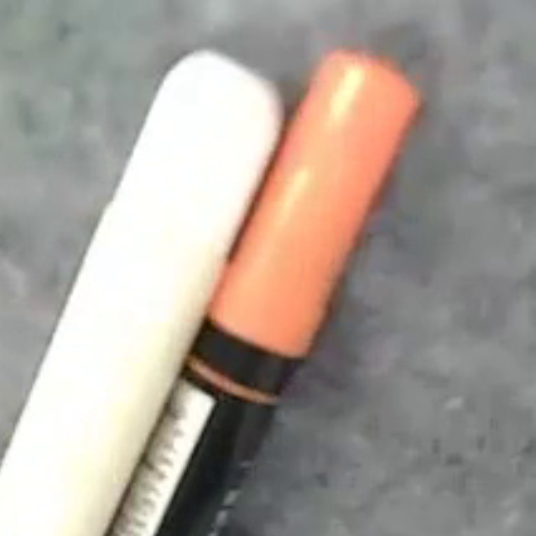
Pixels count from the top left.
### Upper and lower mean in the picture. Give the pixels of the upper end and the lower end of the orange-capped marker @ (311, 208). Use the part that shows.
(380, 57) and (248, 347)

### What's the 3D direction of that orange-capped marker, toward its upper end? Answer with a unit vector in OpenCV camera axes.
[0.43, -0.90, -0.02]

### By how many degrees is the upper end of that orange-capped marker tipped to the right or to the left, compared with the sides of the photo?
25° right.

